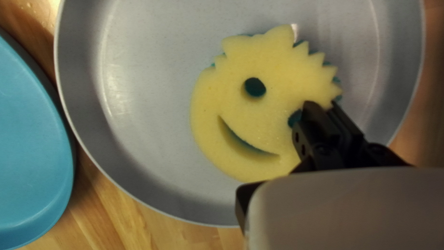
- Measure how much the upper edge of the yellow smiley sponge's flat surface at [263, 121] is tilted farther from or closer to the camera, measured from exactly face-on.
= closer by 16 deg
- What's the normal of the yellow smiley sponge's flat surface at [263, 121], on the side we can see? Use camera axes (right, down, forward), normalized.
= [-0.19, 0.29, -0.94]
